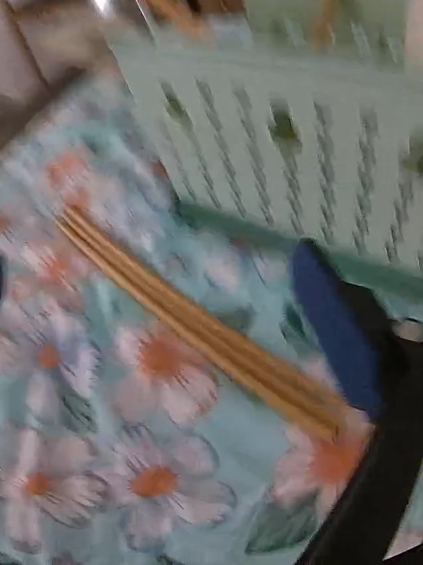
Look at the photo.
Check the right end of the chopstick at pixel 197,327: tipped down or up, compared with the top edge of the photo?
down
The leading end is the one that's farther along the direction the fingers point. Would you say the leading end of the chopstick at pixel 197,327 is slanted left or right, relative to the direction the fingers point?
left
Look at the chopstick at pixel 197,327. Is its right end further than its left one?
nope
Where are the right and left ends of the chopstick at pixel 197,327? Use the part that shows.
340,427 and 62,214
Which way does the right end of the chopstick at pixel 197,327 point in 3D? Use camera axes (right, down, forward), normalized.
x=0.74, y=0.51, z=-0.44
